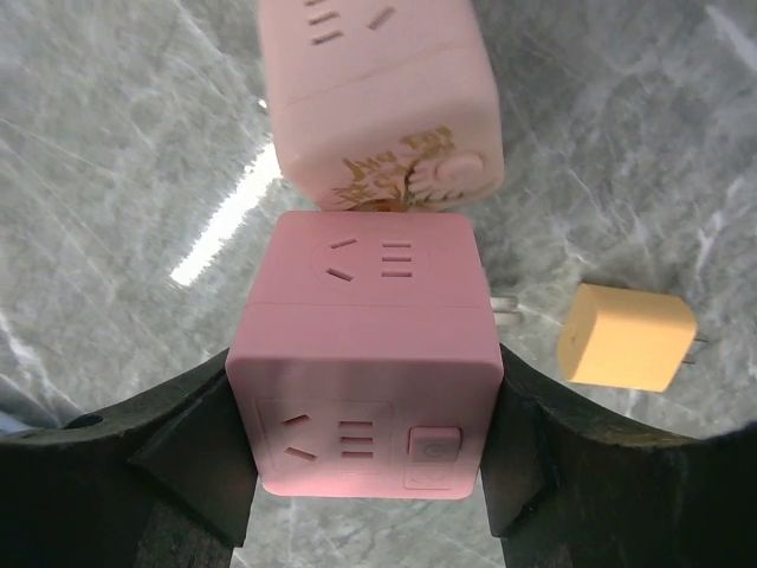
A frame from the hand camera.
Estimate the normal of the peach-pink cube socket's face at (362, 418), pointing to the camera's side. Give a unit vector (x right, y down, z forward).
[-0.03, 0.57, -0.82]

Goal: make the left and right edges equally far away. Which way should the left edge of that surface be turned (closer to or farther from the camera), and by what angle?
Turn it 4° closer to the camera.

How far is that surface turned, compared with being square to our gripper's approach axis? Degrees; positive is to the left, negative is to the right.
0

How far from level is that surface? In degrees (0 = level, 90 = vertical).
6°.

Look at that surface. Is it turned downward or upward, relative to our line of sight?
Downward.

